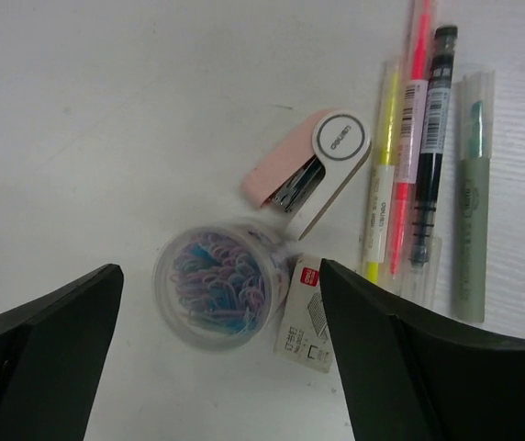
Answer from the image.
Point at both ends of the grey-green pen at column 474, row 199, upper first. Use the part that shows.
column 476, row 72 and column 471, row 322

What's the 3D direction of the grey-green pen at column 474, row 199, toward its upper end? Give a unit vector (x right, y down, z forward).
(0.01, -1.00, 0.00)

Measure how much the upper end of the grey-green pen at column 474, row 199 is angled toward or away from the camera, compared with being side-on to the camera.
3 deg away from the camera

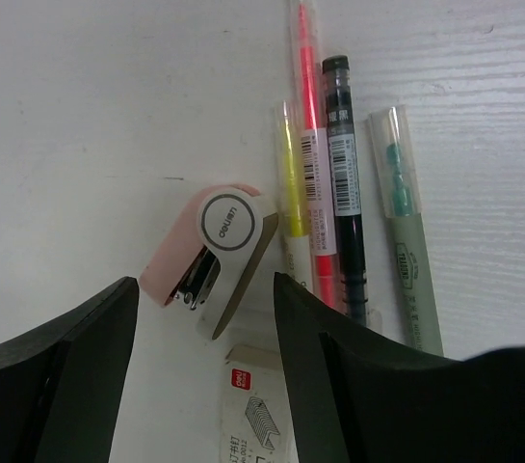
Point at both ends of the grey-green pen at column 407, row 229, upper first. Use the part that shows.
column 384, row 109 and column 430, row 355

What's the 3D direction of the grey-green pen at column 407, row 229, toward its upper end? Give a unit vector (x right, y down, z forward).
(-0.19, -0.98, -0.04)

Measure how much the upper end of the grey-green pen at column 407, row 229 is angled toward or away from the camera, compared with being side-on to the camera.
6 deg toward the camera

